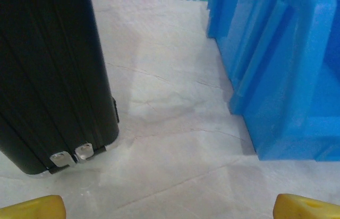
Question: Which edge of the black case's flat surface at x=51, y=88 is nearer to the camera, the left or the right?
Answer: left

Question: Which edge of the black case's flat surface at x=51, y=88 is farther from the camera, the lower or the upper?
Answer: lower

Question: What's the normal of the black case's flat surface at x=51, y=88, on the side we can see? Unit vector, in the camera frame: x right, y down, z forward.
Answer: (0.55, 0.58, -0.61)

